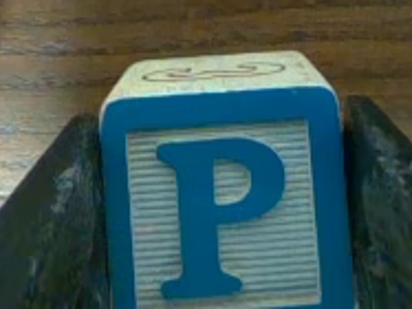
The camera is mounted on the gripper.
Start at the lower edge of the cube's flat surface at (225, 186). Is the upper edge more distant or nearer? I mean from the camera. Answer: nearer
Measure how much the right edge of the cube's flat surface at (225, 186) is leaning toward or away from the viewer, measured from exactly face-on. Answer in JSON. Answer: {"direction": "none", "degrees": 0}
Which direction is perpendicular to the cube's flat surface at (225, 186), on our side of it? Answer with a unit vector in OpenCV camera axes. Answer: x=-0.03, y=0.18, z=-0.98
